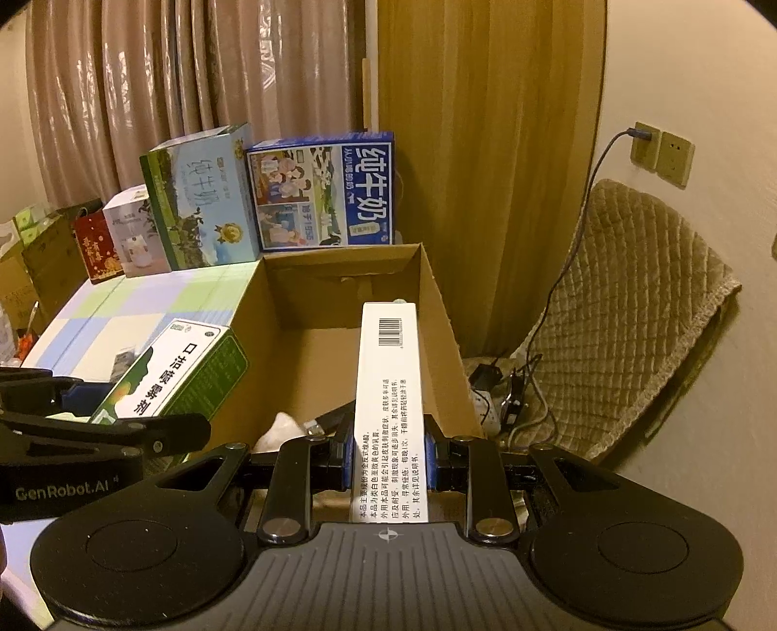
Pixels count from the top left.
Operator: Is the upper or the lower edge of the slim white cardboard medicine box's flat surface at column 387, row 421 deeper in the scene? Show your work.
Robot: Normal (right, down, forward): [-0.01, -0.73, -0.68]
Result: Upper.
